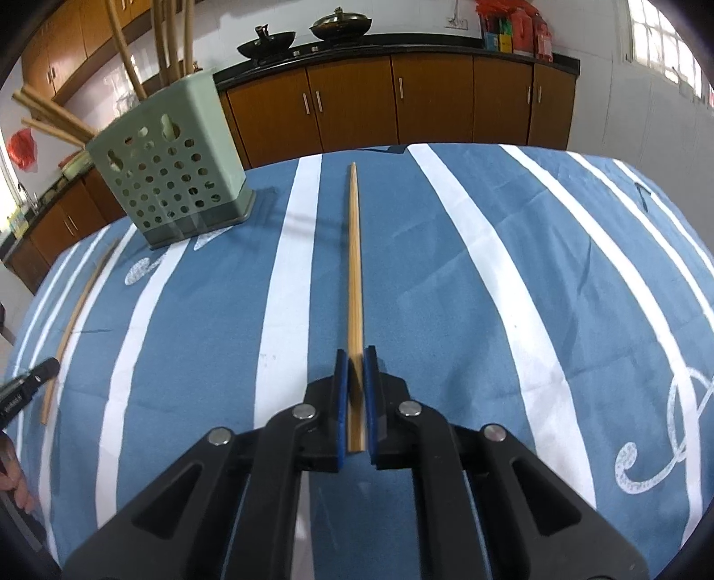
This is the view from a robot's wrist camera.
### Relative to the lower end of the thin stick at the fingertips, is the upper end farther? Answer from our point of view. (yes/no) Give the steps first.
Ends: upper column 353, row 163; lower column 357, row 451
Axis, lower to upper (right, down, forward): x=-0.01, y=-0.76, z=0.65
Result: yes

